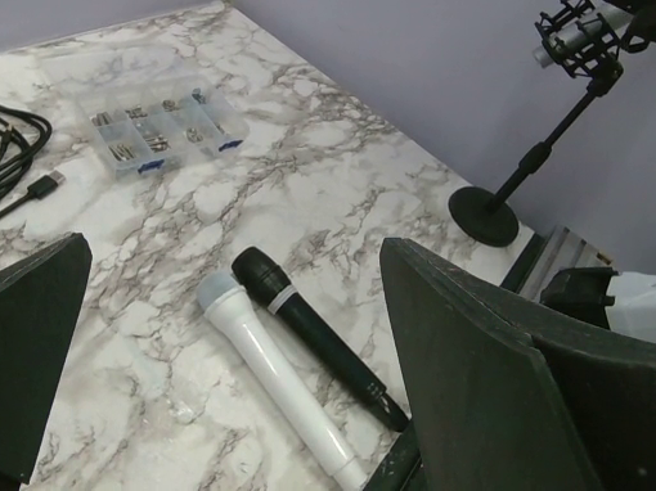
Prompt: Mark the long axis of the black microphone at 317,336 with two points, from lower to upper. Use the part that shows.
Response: 405,427 and 239,255

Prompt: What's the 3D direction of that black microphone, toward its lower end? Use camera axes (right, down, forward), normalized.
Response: [0.71, 0.69, -0.10]

